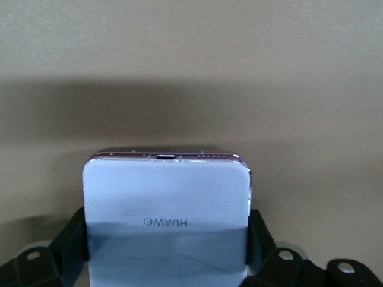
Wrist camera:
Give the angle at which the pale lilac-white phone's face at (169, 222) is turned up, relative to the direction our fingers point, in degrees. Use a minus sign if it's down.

-4

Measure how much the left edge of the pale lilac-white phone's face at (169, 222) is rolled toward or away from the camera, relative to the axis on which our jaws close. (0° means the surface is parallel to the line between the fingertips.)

1 degree away

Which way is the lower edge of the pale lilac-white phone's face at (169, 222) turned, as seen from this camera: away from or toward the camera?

Away

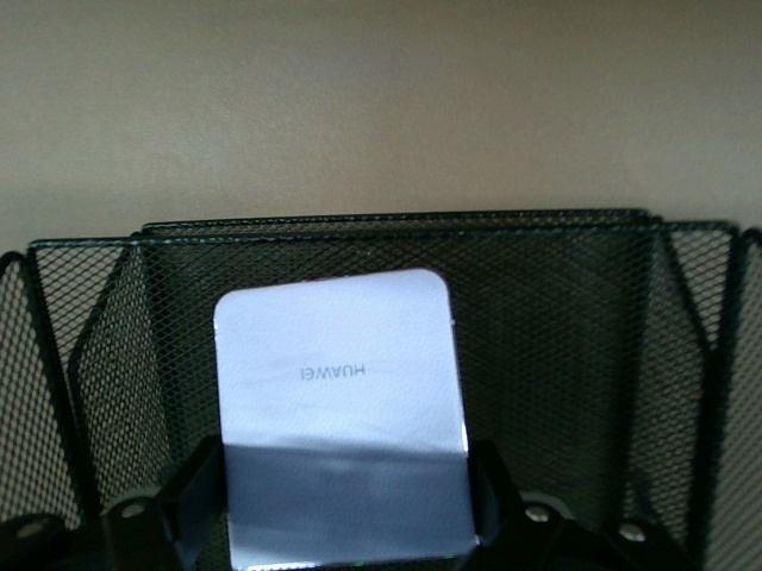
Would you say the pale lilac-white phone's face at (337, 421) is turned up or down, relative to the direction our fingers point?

Up

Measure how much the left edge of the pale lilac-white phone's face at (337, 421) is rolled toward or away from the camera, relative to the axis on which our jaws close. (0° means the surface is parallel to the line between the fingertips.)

5 degrees away

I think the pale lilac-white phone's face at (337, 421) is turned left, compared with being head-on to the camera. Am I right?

Yes

